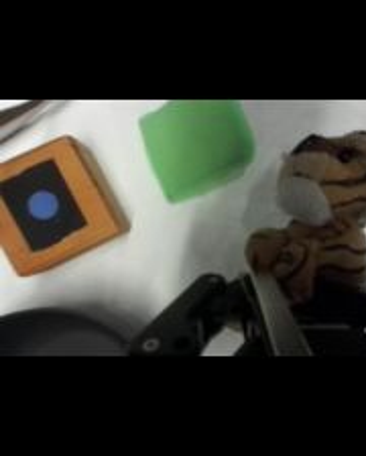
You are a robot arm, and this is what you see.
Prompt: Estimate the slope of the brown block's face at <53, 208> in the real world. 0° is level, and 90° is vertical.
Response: 0°

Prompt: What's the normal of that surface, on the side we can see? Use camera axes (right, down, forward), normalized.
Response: [-0.07, 0.00, -1.00]

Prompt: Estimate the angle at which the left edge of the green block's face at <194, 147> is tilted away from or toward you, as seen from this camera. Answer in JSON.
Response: {"direction": "away", "degrees": 28}

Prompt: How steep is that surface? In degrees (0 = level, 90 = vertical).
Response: 30°

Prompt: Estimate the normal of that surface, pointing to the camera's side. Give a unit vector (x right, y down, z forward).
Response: [-0.51, 0.22, -0.83]

